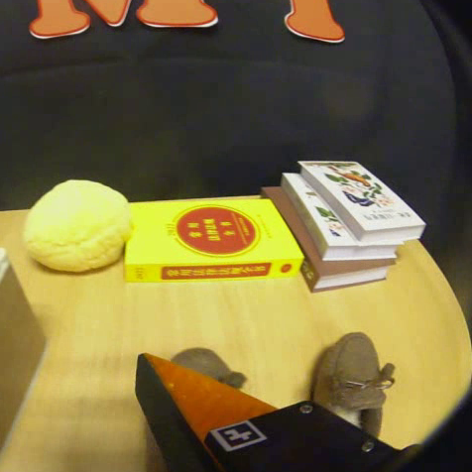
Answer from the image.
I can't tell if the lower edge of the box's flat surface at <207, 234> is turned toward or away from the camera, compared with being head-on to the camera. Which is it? Toward
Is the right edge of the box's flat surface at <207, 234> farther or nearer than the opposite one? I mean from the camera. Farther
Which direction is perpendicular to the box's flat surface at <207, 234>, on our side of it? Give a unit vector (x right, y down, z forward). [0.14, -0.78, -0.61]
